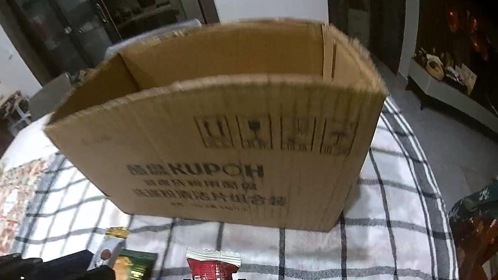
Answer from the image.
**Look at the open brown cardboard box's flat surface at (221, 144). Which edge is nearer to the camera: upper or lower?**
upper

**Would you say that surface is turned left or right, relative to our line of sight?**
left

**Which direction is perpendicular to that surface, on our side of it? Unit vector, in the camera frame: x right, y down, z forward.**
(-0.12, 0.69, -0.71)

